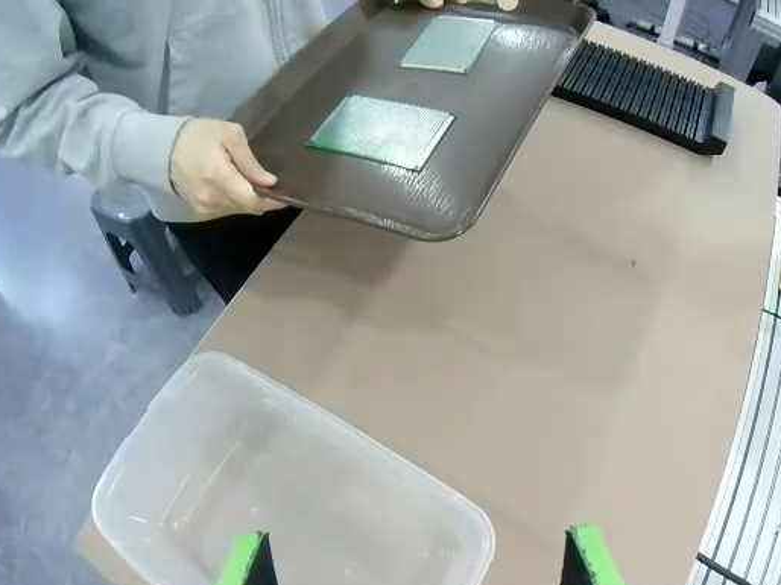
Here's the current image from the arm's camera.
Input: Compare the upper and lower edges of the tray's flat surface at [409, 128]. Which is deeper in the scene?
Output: upper
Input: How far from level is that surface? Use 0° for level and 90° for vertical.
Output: 10°
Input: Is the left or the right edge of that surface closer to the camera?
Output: right
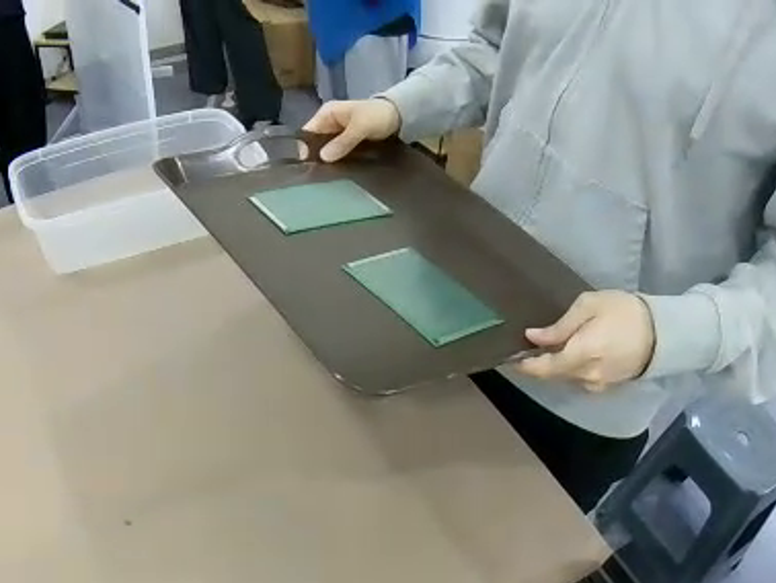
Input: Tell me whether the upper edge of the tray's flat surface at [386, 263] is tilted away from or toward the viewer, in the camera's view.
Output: away
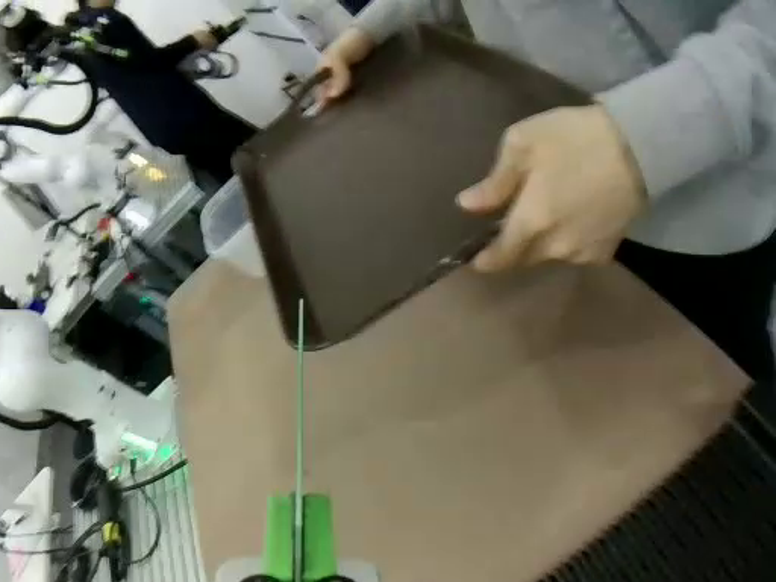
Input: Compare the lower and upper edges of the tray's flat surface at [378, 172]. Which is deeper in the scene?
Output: upper
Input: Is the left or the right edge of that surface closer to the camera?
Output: right
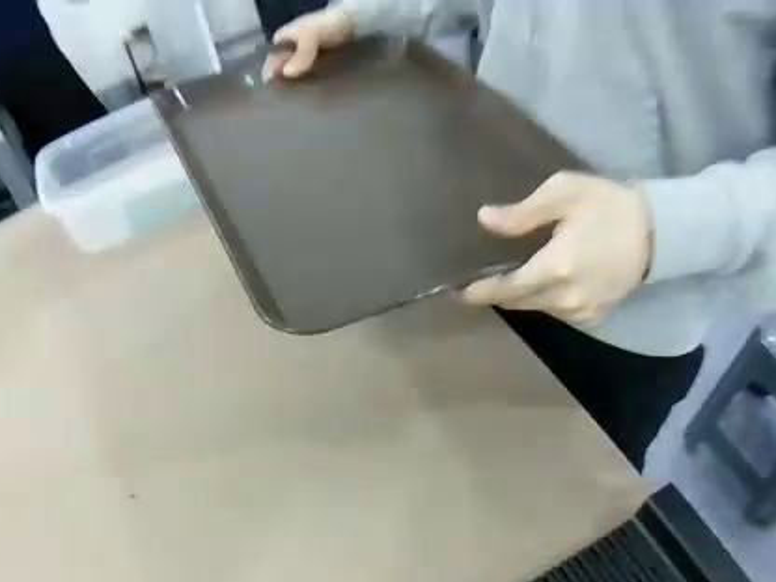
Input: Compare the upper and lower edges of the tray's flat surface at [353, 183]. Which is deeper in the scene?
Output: upper
